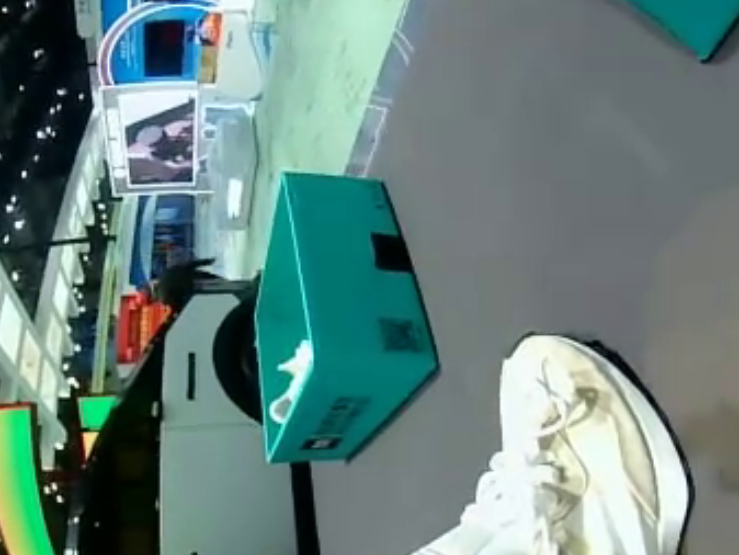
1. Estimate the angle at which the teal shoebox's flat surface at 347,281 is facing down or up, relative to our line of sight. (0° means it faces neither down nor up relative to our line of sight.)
39 degrees up
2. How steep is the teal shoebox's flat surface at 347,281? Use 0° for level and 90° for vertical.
90 degrees
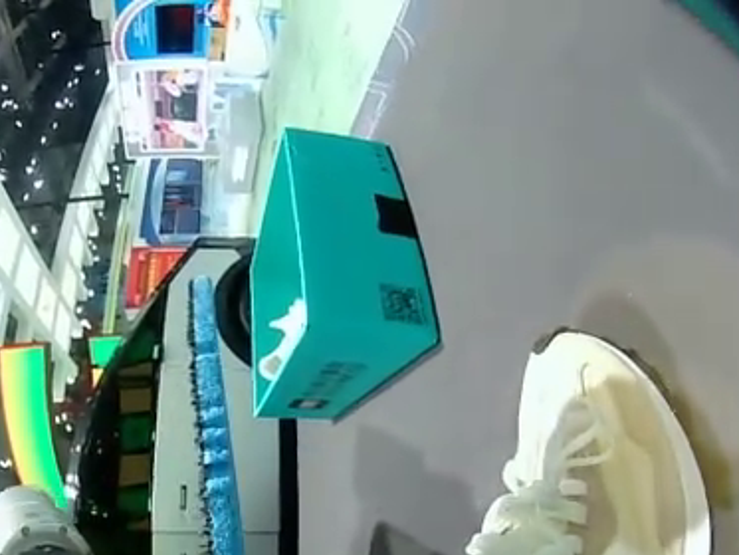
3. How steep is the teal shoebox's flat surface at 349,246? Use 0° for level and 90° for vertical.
90 degrees
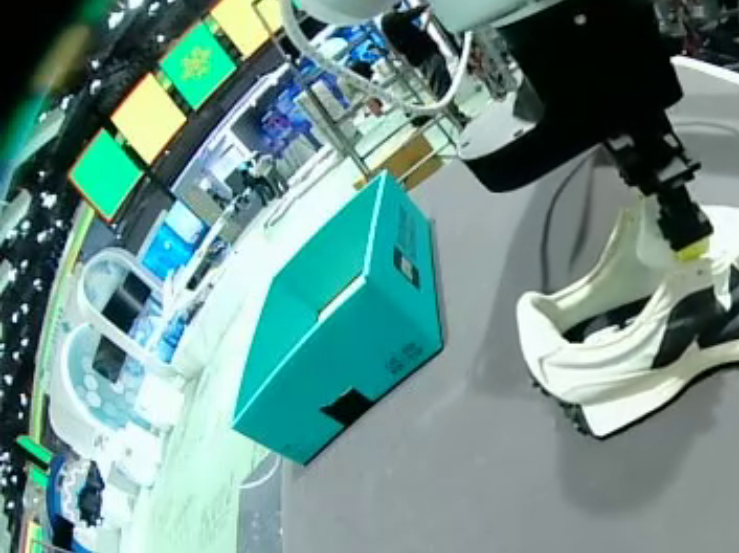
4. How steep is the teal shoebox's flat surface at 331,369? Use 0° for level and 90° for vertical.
90 degrees
